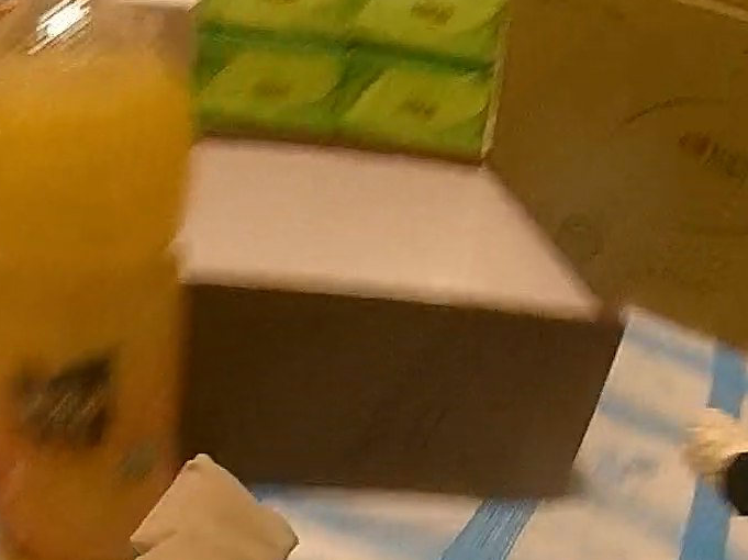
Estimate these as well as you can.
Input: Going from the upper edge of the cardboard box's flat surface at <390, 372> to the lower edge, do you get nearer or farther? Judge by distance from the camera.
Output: farther
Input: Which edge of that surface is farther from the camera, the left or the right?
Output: right
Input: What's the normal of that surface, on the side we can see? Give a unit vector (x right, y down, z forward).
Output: x=0.18, y=0.45, z=-0.87
